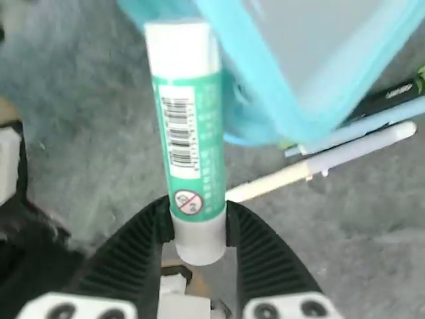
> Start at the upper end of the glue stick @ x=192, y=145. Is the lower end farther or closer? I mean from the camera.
farther
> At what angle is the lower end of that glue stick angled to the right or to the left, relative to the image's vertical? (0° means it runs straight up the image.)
right by 5 deg
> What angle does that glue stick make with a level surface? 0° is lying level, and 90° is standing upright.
7 deg
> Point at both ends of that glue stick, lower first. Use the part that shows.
x=202, y=265 and x=181, y=20
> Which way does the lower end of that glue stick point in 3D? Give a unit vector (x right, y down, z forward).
x=0.05, y=0.87, z=0.50
